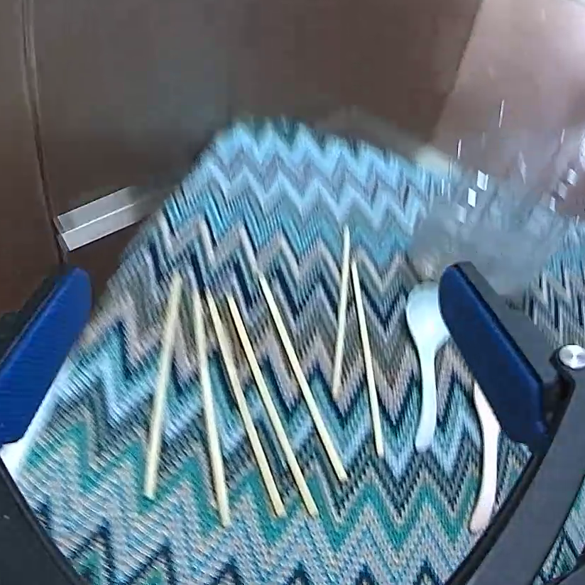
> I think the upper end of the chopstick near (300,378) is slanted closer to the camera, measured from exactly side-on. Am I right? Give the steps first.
Ends: upper (259,271); lower (343,482)
Axis, lower to upper (right, down, forward): x=-0.33, y=-0.78, z=0.53
Result: Nope.
